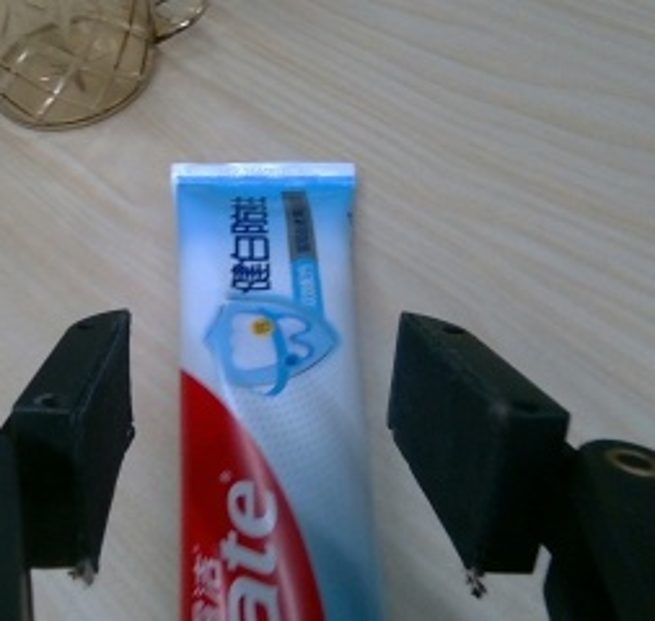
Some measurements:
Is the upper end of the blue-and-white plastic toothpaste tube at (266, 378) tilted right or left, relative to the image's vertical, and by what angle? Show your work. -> Ends: upper (245, 158); lower (288, 620)
Result: Left by 5 degrees
